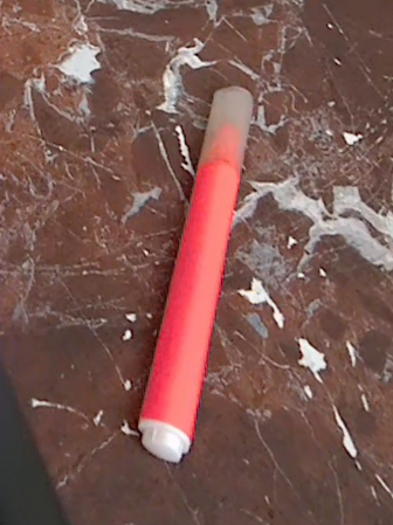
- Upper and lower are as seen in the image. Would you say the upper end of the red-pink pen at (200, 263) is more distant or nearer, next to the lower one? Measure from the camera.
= More distant.
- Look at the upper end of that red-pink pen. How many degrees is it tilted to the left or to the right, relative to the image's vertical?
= 12 deg to the right.
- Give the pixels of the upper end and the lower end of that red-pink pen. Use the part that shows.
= (238, 86) and (158, 458)
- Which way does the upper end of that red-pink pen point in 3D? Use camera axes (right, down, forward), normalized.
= (0.24, -0.84, 0.48)
